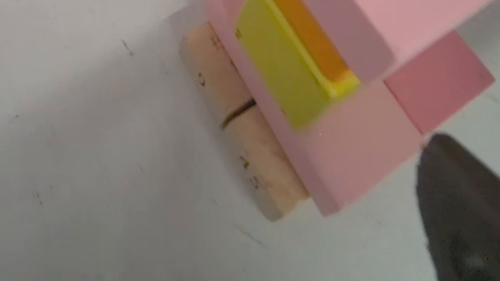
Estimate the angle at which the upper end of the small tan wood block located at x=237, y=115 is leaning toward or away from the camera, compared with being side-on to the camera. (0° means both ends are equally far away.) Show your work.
Ends: upper x=194, y=29; lower x=287, y=213
Axis, lower to upper (right, down, forward): (-0.48, -0.87, 0.08)
Result: away from the camera by 7 degrees

